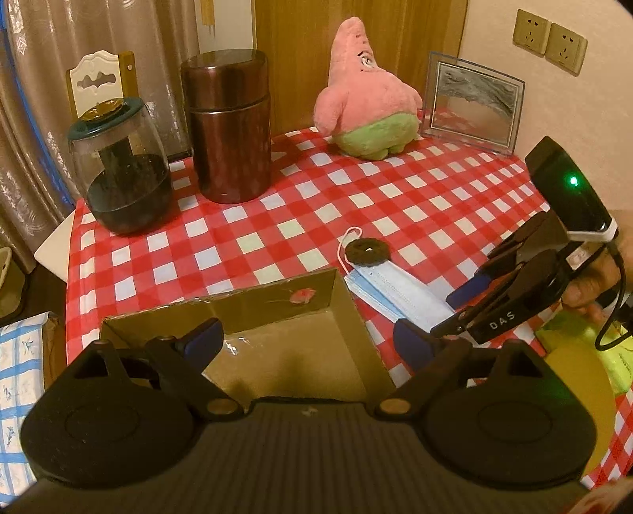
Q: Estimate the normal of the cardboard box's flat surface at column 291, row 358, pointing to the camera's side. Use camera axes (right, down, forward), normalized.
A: [0.05, -0.62, -0.79]
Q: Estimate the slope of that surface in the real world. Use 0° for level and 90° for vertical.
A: 0°.
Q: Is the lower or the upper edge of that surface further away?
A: The upper edge.
